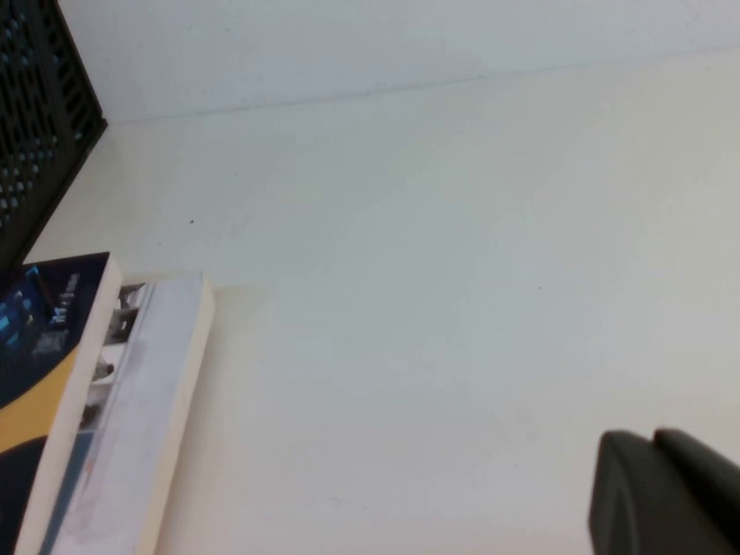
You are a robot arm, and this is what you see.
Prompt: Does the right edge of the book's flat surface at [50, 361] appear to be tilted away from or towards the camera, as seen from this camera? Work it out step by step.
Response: Normal (right, down, forward): [-0.11, -0.76, -0.64]
Result: Towards the camera

